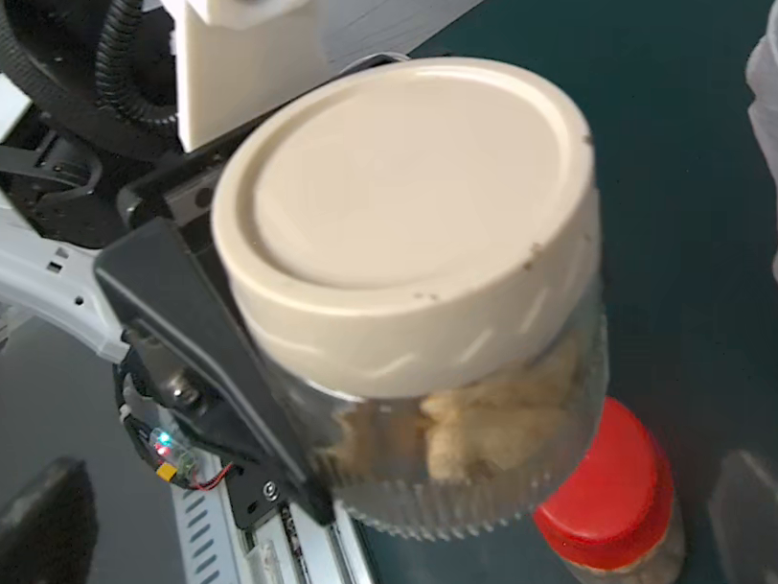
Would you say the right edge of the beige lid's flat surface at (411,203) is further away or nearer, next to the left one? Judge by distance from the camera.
Nearer
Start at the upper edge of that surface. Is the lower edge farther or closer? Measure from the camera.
Closer
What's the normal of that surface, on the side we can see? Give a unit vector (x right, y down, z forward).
x=-0.23, y=-0.56, z=-0.80
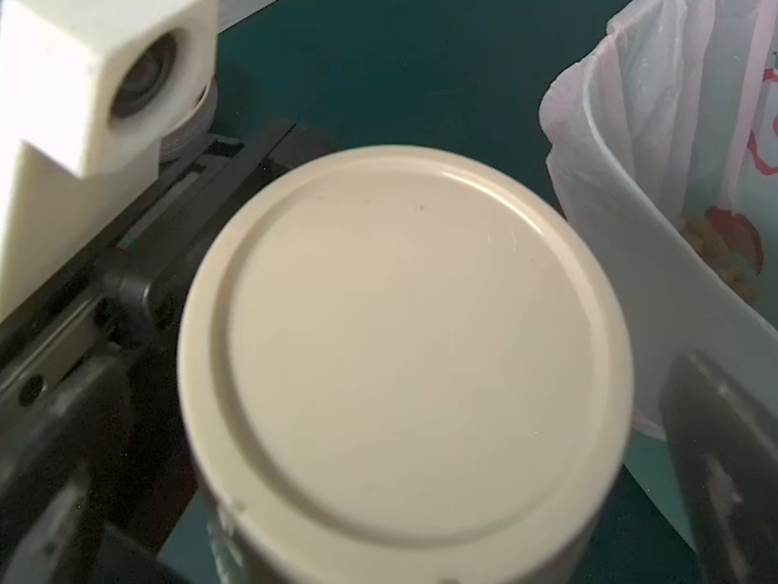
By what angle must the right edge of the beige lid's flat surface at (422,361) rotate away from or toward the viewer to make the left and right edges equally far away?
Turn it toward the viewer by 4 degrees
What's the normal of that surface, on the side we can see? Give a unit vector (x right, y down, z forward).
x=0.02, y=-0.41, z=-0.91
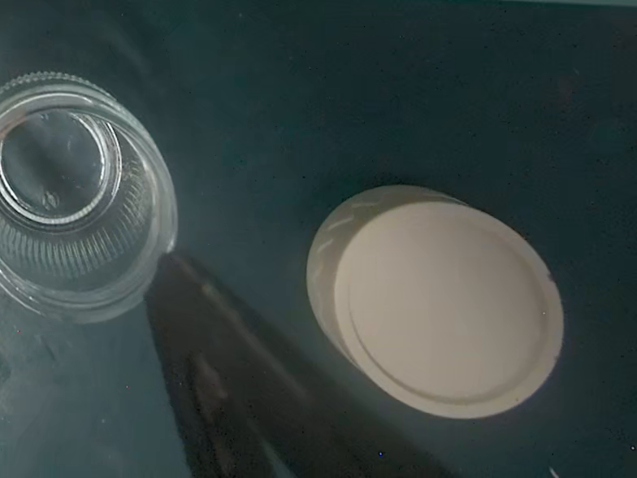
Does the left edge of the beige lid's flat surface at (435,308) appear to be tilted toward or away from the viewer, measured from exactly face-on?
Toward
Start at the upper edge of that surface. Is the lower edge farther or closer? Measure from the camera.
Farther
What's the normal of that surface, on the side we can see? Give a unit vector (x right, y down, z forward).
x=0.43, y=0.31, z=-0.85
